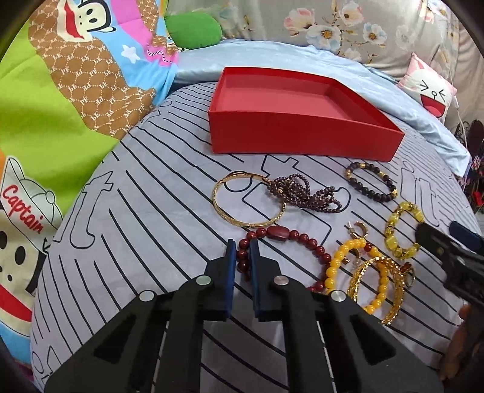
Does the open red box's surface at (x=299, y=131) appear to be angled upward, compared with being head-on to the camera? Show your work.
Normal (right, down, forward): (0.03, 0.80, -0.60)
Result: no
